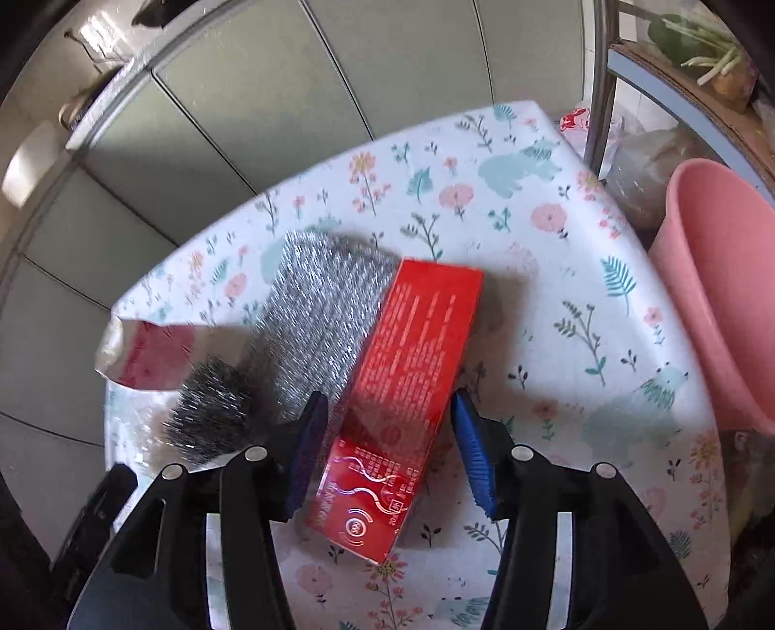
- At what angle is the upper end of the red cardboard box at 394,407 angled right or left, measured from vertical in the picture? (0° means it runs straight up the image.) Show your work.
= Ends: upper 444,258; lower 339,550
Result: 20 deg right
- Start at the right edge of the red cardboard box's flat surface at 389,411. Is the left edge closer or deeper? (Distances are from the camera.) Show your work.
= Normal (right, down, forward): x=-0.31, y=-0.39, z=-0.87
Result: deeper
